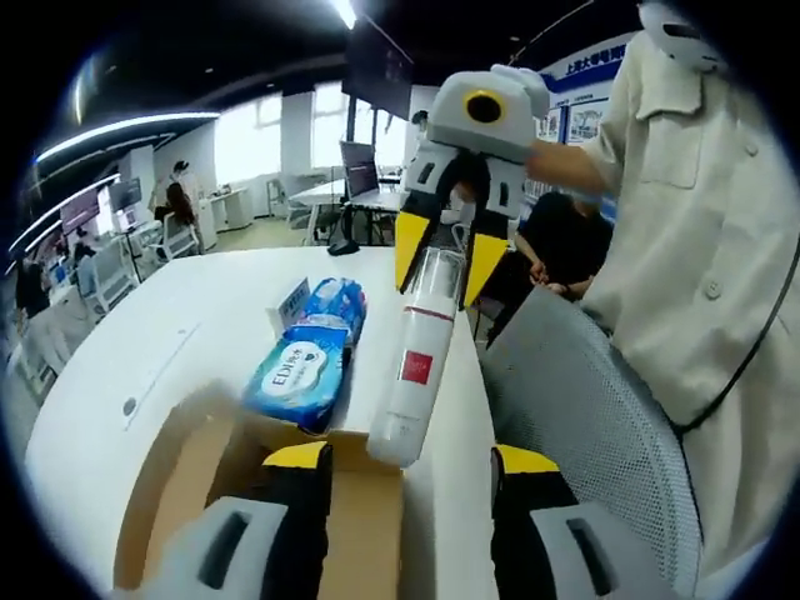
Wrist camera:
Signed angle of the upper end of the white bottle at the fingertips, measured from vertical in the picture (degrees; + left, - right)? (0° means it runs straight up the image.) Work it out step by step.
Ends: upper (442, 249); lower (395, 465)
Result: -12
